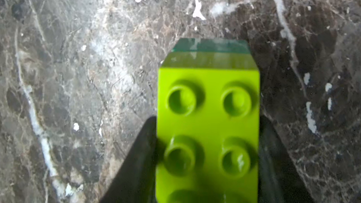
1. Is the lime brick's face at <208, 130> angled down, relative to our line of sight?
Yes
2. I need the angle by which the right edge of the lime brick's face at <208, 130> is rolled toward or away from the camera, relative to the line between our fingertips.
1 deg toward
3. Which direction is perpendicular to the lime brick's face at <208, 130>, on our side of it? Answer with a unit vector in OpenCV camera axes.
[-0.11, 0.29, -0.95]
